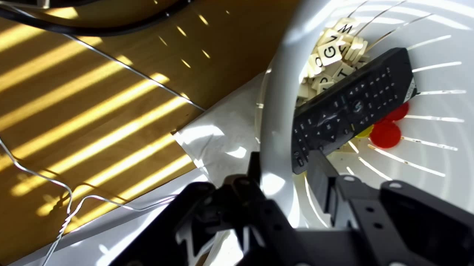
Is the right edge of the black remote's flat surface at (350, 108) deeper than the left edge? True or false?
True.

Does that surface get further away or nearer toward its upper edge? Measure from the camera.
Nearer.

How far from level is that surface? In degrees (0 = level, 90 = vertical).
1 degree.

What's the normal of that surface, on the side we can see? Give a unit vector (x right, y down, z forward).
(0.28, 0.20, -0.94)

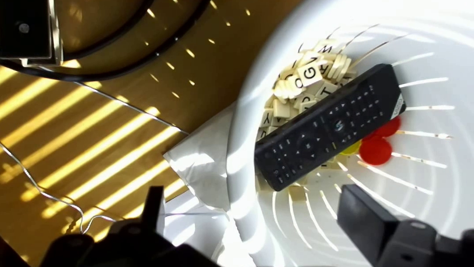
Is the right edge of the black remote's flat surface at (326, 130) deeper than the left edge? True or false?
True.

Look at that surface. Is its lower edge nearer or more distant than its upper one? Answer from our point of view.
More distant.

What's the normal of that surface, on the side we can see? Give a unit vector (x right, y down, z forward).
(0.30, 0.19, -0.93)

